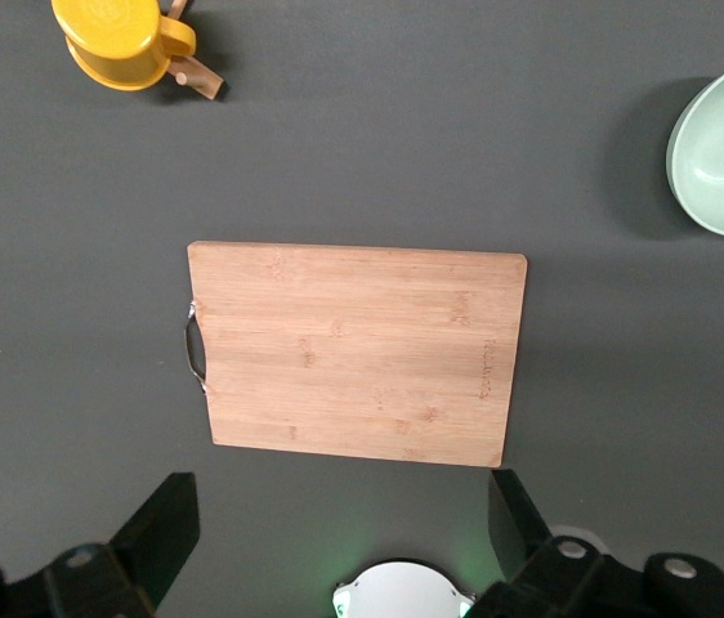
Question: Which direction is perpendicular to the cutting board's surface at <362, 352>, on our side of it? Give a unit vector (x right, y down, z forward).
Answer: x=-0.14, y=0.35, z=-0.92

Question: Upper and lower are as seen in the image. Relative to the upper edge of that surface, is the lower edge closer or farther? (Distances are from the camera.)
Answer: farther

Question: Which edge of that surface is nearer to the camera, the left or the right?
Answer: right

